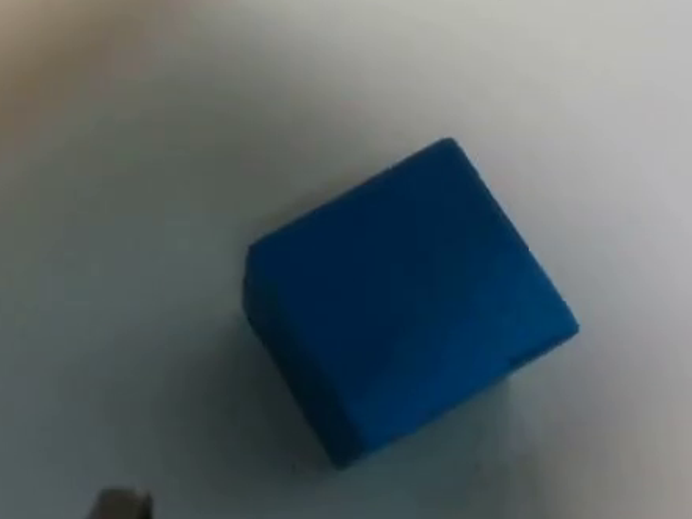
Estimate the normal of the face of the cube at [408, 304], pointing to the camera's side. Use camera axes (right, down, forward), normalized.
(0.10, -0.29, -0.95)
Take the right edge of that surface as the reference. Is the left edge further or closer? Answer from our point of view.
Closer.
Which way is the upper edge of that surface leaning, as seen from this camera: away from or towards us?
Away.
